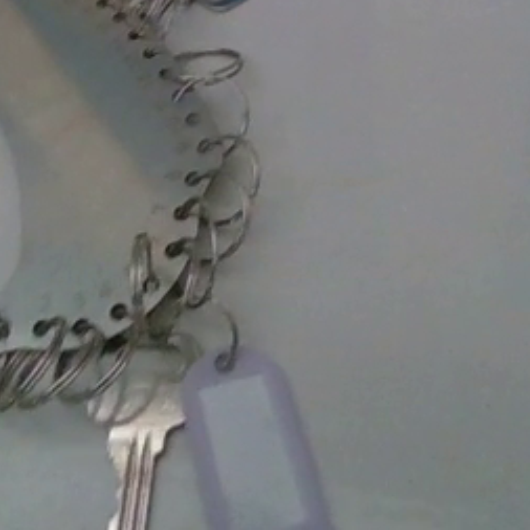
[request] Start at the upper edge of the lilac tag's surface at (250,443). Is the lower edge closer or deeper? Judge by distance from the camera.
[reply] closer
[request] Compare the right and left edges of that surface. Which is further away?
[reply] left
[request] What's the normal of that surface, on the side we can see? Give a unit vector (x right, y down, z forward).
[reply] x=-0.12, y=-0.48, z=-0.87
